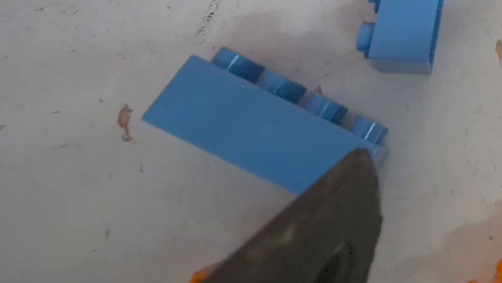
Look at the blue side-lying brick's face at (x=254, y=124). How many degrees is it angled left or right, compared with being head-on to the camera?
17 degrees left
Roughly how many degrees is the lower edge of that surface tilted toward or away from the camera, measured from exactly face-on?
5 degrees toward the camera
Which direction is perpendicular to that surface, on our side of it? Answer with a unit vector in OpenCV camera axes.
x=-0.29, y=-0.07, z=-0.96
